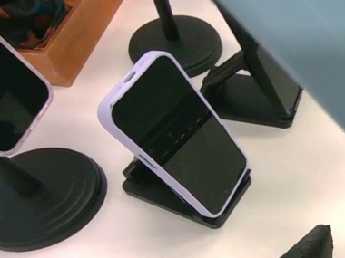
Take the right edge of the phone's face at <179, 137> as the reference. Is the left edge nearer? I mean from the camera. yes
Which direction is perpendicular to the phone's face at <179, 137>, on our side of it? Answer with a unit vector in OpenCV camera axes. x=0.68, y=0.08, z=-0.72
